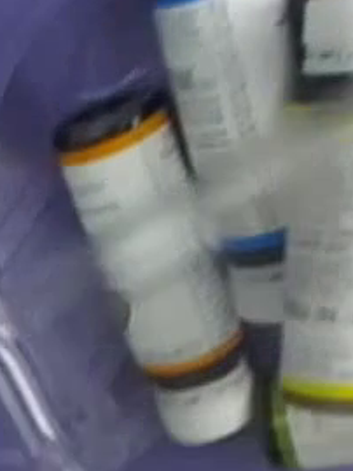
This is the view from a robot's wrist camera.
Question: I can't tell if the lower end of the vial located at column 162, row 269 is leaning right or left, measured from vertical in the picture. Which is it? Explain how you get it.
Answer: Ends: lower column 223, row 438; upper column 100, row 99
Result: Right.

